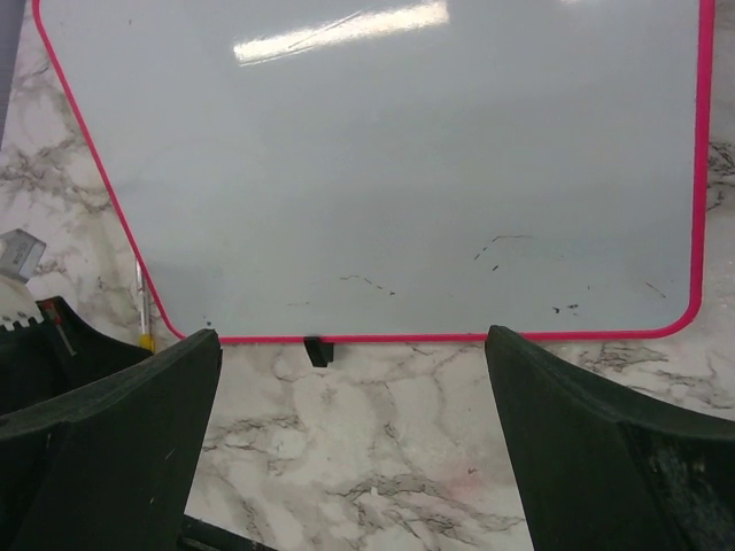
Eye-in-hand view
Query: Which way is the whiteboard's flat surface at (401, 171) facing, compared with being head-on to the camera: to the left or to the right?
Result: To the left.
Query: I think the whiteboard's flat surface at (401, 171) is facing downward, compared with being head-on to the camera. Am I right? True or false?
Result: True.
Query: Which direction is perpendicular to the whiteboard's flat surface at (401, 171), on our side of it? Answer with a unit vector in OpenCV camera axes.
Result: (-0.35, 0.41, -0.85)
